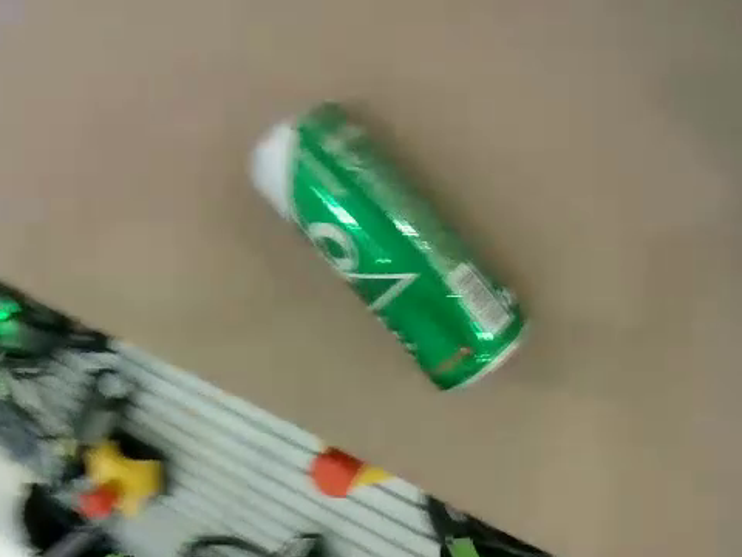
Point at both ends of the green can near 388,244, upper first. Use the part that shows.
276,125 and 492,369
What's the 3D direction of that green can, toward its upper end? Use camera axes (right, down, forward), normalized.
[-0.66, -0.75, 0.00]
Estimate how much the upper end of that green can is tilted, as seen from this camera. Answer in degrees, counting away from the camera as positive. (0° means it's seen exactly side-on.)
1
